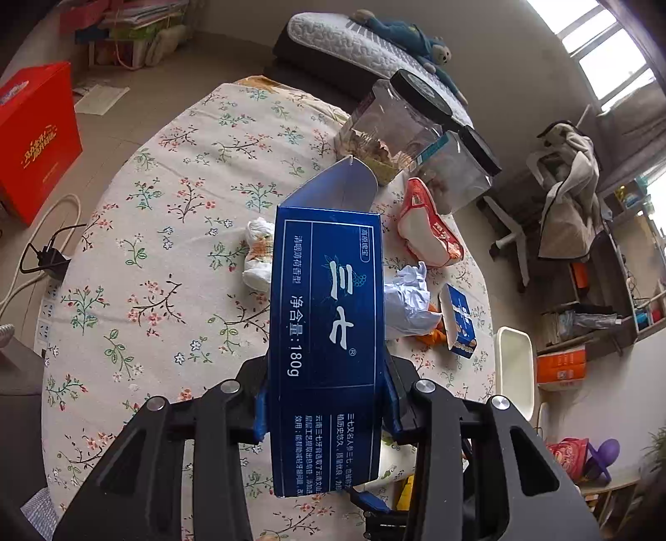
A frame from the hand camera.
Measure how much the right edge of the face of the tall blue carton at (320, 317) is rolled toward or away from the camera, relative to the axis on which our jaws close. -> Away by 10°
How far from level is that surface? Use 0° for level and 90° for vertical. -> 22°
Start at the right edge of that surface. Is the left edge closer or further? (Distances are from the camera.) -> Closer
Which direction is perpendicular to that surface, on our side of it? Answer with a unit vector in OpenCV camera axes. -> [0.20, -0.17, -0.96]
